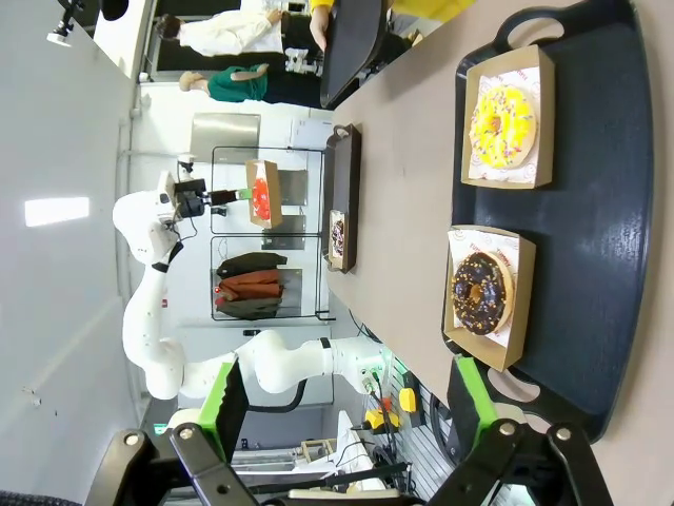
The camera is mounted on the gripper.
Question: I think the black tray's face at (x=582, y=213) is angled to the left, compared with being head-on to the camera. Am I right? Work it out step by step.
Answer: Normal (right, down, forward): x=-0.96, y=0.00, z=-0.27
Result: Yes

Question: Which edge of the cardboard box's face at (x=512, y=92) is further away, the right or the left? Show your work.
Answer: Normal (right, down, forward): x=-0.94, y=0.01, z=-0.34
Result: The left edge

